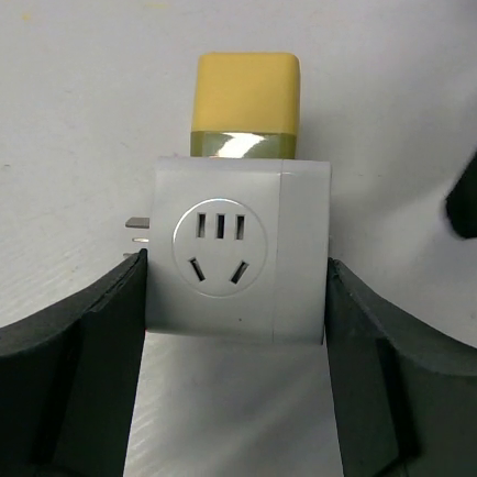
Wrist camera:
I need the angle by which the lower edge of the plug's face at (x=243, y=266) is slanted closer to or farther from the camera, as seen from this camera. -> 1° closer.
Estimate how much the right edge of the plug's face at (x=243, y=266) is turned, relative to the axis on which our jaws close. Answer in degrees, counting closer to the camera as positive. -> 4
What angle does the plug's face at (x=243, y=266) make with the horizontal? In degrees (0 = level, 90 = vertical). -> 14°.
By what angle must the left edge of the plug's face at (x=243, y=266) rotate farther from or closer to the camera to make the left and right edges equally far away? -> Turn it 6° closer to the camera.
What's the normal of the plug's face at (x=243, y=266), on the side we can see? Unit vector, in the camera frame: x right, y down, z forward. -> [-0.12, -0.08, -0.99]
